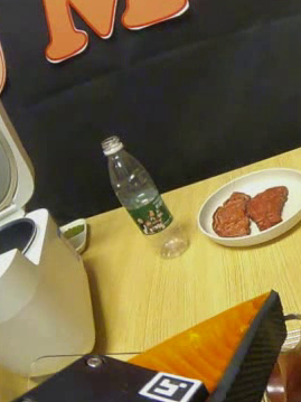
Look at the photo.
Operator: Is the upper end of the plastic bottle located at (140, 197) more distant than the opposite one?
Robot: No.
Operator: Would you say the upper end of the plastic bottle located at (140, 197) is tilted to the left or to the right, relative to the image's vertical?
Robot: To the left.
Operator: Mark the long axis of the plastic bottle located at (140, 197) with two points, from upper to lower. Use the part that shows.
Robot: (107, 137) and (179, 254)
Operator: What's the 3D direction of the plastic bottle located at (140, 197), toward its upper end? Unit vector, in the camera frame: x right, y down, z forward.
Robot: (-0.47, -0.83, -0.31)
